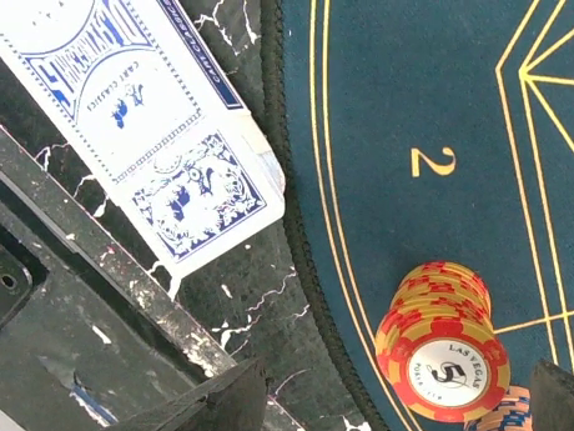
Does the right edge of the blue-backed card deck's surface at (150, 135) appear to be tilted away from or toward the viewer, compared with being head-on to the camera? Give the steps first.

Normal (right, down, forward): [-0.39, 0.28, -0.88]
Result: Toward

